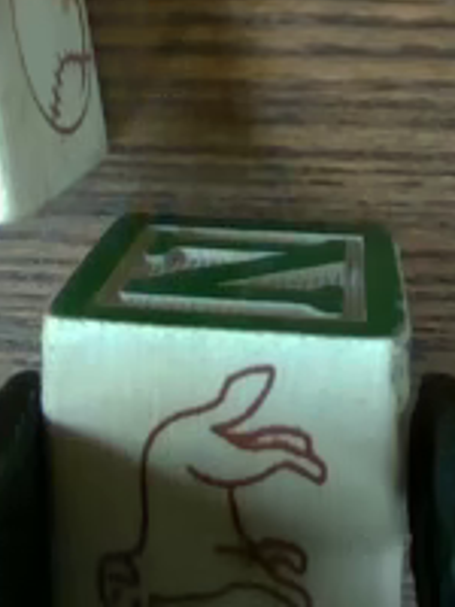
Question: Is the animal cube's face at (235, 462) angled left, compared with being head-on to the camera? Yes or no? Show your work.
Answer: Normal (right, down, forward): [-0.14, 0.36, -0.92]
Result: yes

